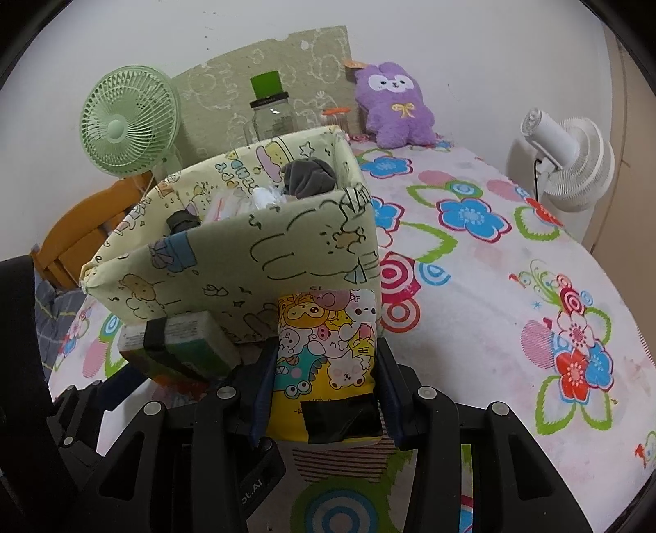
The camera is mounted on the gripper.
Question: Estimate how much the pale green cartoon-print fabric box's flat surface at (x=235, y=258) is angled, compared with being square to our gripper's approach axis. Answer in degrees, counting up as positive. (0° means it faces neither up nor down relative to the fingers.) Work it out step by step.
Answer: Normal (right, down, forward): x=0.07, y=0.67, z=-0.74
Fingers: x=-0.01, y=-0.20, z=0.98
Result: -30

